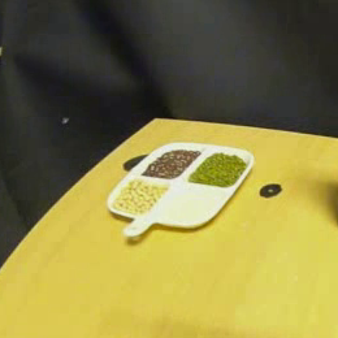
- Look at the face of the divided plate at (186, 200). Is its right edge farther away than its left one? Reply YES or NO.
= NO
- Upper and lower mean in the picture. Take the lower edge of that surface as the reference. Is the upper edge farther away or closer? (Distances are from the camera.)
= Farther away
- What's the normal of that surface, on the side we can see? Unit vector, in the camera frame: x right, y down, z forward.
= (-0.18, -0.82, -0.54)
